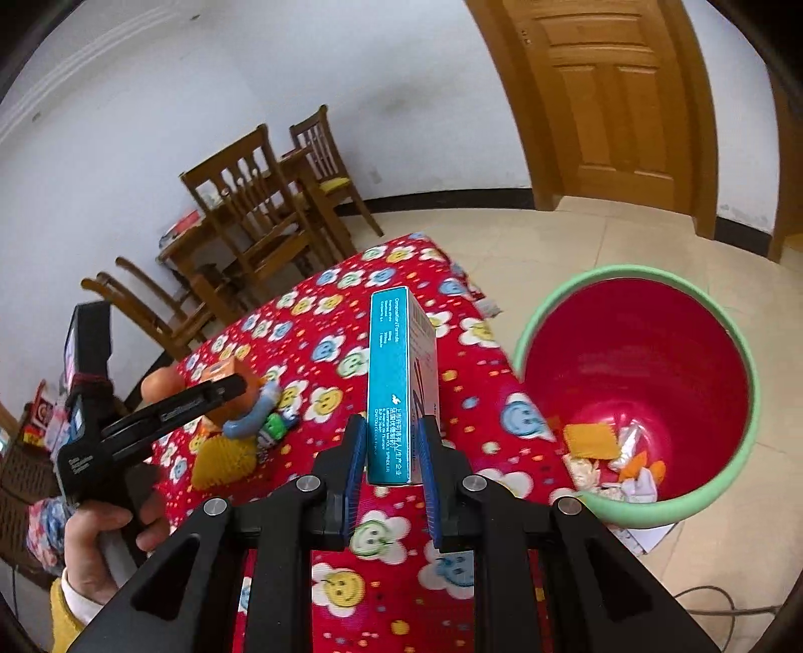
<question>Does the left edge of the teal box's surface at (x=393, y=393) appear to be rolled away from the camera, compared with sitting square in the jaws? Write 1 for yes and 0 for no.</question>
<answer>1</answer>
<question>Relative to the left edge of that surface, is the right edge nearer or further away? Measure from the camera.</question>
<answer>Nearer</answer>
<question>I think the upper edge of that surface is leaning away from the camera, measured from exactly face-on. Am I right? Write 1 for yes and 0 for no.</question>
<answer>1</answer>
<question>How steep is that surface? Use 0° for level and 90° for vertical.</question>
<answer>22 degrees</answer>
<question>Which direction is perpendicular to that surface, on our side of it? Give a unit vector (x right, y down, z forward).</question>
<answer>(-0.29, -0.43, -0.85)</answer>
